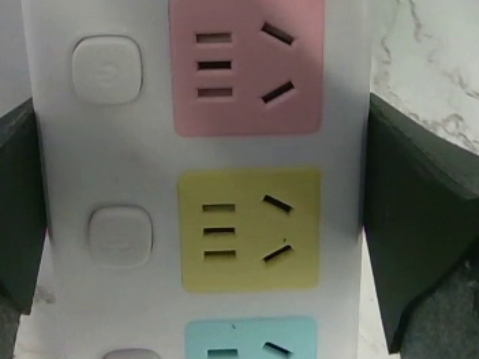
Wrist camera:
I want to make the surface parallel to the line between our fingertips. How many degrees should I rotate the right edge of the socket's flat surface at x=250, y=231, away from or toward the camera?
0 deg
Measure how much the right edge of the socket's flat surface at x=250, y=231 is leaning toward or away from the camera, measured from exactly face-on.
4 deg away from the camera
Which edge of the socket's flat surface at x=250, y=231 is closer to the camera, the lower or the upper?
the upper edge
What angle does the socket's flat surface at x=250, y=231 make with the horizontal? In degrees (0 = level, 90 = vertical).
13 deg
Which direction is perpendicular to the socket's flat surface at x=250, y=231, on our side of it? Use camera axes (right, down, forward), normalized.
[0.05, 0.43, -0.90]
